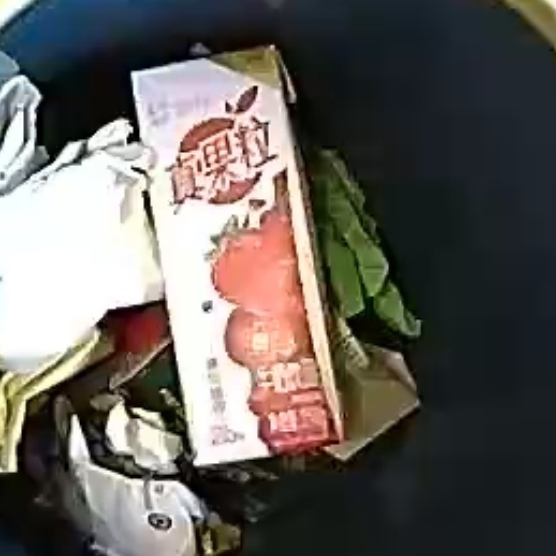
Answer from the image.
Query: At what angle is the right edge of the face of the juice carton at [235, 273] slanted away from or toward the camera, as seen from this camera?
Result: Away by 6°.
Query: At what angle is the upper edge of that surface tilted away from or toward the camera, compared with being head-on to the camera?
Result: Toward by 3°.
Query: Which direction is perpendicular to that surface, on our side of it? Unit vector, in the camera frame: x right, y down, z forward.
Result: [0.14, 0.05, -0.99]
